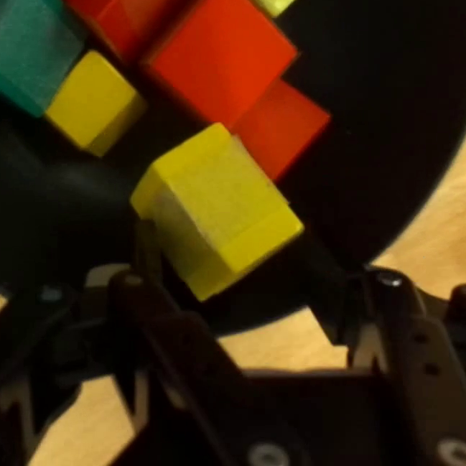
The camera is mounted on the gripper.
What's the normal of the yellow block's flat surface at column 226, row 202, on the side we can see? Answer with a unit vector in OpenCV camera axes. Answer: (0.23, -0.33, -0.91)
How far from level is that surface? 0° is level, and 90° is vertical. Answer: 39 deg
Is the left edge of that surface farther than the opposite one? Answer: no
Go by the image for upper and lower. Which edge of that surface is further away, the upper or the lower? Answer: upper
